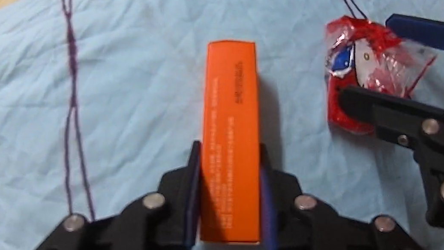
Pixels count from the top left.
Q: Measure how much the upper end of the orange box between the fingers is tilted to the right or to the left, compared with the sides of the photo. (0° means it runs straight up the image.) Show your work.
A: Ends: upper (231, 40); lower (230, 243)
Result: 1° right.
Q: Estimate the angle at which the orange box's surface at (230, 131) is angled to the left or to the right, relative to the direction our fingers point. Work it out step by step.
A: Normal (right, down, forward): [-0.05, -0.30, -0.95]
Fingers: [0.01, -0.39, 0.92]
Result: 3° left.
